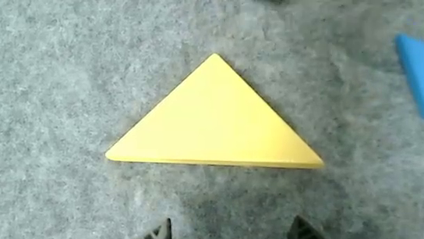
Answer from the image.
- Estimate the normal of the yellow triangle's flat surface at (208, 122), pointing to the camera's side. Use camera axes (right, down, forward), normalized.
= x=-0.23, y=-0.33, z=-0.92
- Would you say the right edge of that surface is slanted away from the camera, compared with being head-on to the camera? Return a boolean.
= False
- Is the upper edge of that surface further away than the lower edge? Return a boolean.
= True
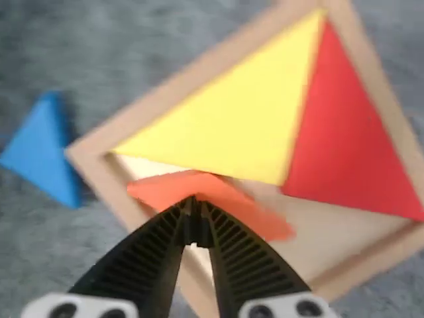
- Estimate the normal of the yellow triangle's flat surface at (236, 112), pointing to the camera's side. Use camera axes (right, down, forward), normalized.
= x=0.05, y=0.22, z=-0.97
